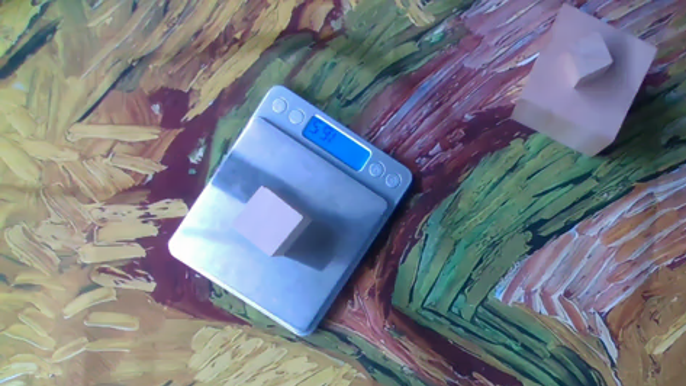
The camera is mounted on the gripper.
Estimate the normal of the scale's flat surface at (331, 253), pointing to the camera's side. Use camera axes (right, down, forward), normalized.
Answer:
(-0.16, -0.11, -0.98)
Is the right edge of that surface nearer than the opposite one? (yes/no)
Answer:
Yes
